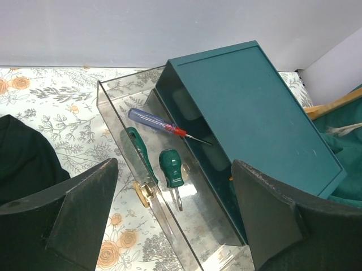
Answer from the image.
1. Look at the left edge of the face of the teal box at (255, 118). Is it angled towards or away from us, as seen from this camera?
Towards
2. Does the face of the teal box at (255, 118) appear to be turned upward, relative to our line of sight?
Yep
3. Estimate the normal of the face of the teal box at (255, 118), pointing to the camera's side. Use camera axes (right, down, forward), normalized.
x=0.40, y=-0.36, z=-0.84
